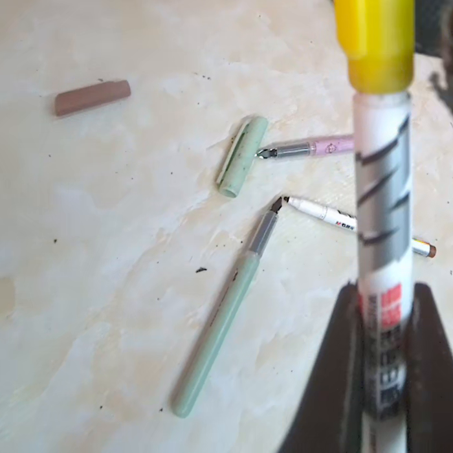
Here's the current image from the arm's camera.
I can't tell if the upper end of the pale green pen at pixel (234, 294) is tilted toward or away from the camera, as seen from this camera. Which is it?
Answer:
away
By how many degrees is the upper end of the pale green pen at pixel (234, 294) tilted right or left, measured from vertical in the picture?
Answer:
25 deg right
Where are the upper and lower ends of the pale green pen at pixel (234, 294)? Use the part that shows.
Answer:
(280, 197) and (176, 415)
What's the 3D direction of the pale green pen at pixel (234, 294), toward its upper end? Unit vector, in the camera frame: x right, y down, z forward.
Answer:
x=0.45, y=-0.86, z=0.24
